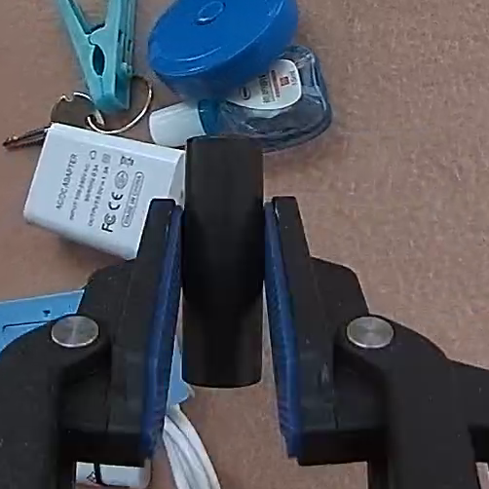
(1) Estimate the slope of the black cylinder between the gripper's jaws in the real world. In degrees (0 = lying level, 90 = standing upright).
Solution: 7°.
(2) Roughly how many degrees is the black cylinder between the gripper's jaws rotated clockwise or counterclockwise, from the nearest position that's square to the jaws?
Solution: 0°.
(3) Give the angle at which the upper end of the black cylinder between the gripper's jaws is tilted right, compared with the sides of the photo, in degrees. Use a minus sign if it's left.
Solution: 0
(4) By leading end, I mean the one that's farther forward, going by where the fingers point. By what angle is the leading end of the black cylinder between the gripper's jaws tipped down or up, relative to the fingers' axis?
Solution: 59° up.
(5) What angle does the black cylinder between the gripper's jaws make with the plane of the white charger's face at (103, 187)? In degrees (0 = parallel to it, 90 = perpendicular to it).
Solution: 6°.
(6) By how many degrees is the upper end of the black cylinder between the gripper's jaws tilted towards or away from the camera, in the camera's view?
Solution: 4° towards.
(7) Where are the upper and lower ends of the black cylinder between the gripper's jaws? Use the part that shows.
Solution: (224, 135) and (222, 388)
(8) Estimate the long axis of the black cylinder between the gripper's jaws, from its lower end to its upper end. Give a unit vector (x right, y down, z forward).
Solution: [0.00, -1.00, -0.03]
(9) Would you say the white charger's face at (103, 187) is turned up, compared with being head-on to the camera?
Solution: Yes.
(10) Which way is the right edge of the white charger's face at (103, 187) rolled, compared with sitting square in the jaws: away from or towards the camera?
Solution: Towards.
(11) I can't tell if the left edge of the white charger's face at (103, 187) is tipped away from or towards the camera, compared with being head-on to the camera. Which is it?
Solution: Away.
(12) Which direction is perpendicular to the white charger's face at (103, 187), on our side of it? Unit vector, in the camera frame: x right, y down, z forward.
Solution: [-0.24, -0.08, -0.97]
